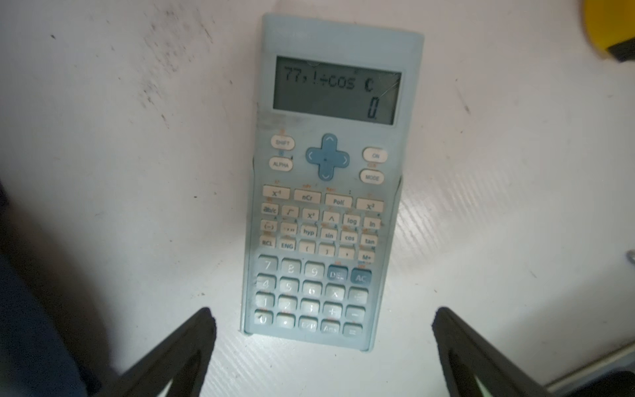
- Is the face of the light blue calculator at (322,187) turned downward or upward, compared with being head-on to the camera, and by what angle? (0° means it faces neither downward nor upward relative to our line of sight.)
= 8 degrees down
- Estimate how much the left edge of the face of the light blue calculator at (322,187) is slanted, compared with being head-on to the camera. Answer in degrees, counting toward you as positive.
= -2
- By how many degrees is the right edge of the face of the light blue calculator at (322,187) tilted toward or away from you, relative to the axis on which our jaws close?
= 2 degrees toward
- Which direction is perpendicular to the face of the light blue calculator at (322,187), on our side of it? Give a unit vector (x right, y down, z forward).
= [-0.06, 0.18, -0.98]
